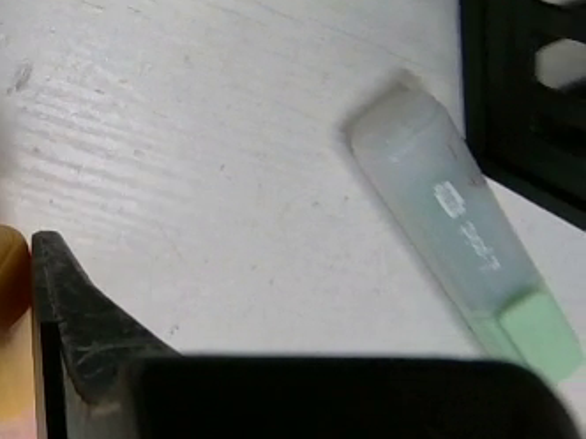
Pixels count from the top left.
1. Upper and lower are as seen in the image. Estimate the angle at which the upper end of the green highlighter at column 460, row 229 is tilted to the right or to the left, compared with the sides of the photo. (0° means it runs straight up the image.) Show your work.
Ends: upper column 380, row 96; lower column 554, row 381
Result: to the left by 31°
